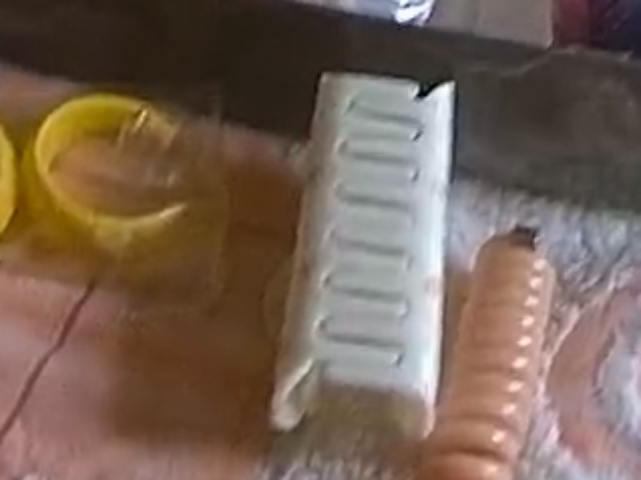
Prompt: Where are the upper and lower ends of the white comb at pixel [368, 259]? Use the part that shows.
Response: [385, 77] and [350, 440]

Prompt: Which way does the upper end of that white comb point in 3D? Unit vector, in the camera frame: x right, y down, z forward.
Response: x=0.10, y=-0.86, z=0.50

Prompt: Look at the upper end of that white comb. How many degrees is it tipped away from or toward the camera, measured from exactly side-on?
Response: 30° away

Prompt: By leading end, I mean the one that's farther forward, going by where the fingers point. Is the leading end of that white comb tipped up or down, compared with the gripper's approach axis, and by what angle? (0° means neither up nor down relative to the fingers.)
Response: 26° up

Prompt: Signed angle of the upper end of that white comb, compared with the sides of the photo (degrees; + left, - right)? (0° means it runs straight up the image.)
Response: -6

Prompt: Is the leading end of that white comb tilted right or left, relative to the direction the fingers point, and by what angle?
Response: 7° right

